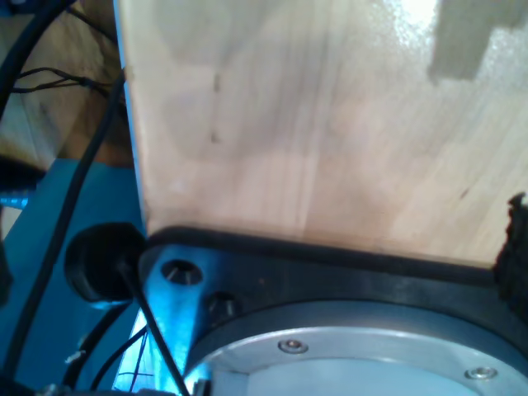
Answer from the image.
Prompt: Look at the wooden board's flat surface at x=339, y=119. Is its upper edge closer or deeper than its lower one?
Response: closer

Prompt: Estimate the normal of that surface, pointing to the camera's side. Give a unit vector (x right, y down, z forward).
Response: x=-0.12, y=0.69, z=-0.71

